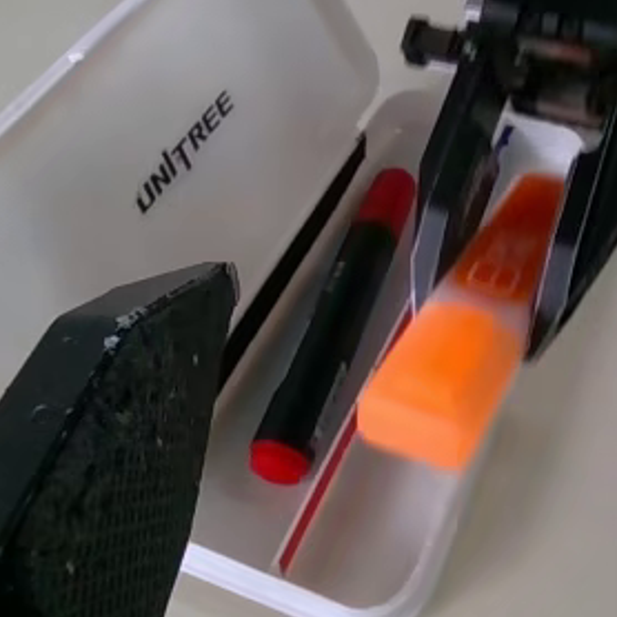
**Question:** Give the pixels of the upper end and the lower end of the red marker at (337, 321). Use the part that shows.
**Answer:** (403, 170) and (267, 480)

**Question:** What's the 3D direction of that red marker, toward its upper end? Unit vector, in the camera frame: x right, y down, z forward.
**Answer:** (0.35, -0.75, 0.56)

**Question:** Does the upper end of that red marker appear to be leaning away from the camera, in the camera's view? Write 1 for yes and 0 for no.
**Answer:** 1

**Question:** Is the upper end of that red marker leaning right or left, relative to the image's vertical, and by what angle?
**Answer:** right by 24°

